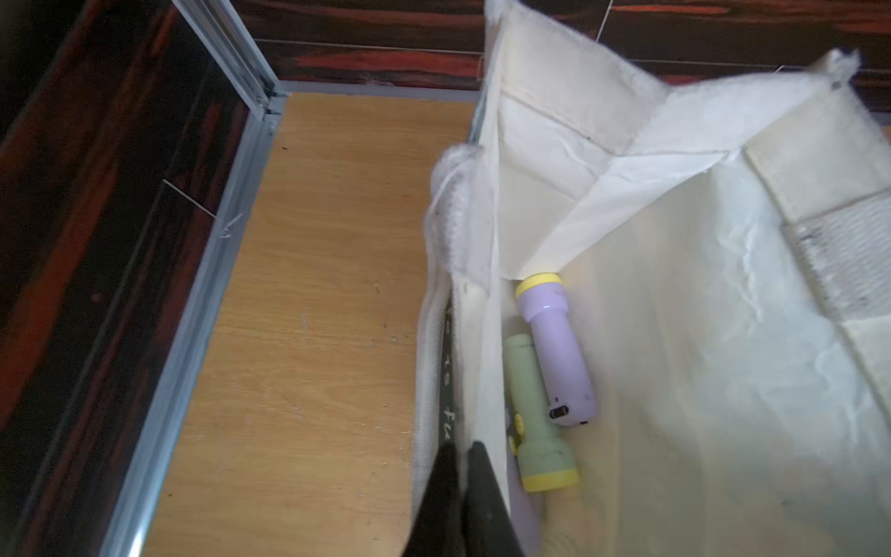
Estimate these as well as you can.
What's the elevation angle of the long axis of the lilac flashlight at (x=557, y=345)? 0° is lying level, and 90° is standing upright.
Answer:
2 degrees.
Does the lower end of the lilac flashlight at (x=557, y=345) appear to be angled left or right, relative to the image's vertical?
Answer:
Right.
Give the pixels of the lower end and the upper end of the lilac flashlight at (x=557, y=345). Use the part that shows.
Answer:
(x=580, y=424) and (x=536, y=274)
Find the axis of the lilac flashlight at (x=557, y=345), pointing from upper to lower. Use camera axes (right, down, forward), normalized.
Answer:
[0.18, 0.92, -0.36]
